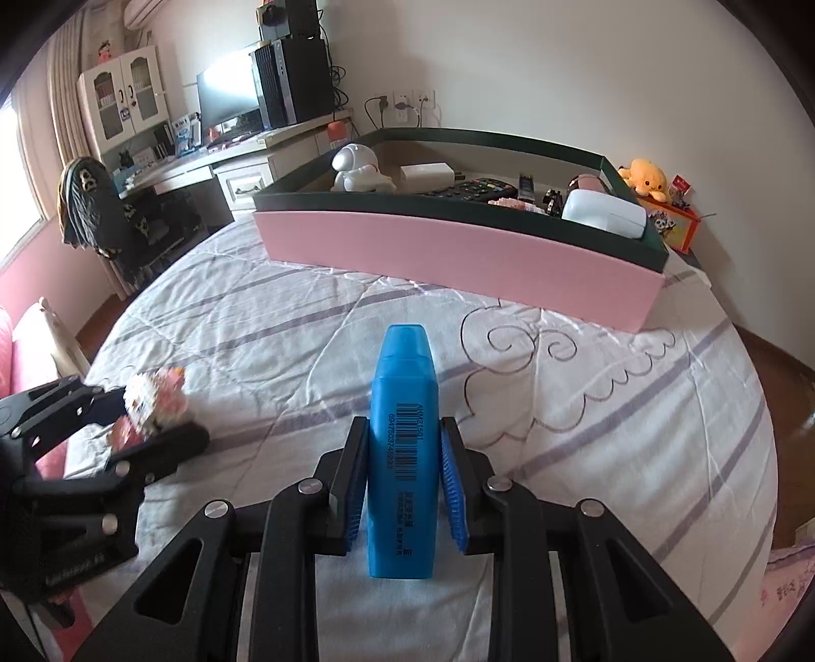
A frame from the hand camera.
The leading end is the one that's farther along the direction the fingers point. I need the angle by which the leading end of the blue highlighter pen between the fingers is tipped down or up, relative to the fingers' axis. Up by 50 degrees
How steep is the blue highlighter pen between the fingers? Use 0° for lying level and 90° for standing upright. 15 degrees
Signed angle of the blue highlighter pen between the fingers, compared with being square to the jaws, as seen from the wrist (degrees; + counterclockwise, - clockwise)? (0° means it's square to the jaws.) -1
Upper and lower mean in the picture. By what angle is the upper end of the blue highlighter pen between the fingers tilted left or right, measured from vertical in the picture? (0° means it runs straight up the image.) Right by 1 degree
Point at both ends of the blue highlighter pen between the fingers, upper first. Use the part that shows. (404,324) and (400,579)
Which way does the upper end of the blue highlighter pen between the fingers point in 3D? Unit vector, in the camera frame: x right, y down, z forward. (0.01, -0.88, 0.48)
